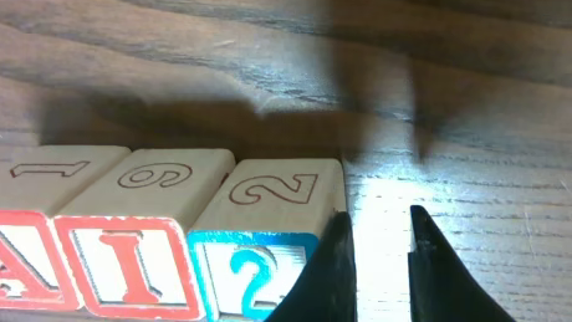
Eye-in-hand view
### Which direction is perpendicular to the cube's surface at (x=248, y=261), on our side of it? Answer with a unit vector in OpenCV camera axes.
(-0.26, 0.47, -0.84)

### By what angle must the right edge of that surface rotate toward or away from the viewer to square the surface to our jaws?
Turn it 4° away from the viewer

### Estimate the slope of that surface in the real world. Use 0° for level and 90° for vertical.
1°

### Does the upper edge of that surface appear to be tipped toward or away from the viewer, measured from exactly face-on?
Toward

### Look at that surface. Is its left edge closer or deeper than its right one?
Deeper

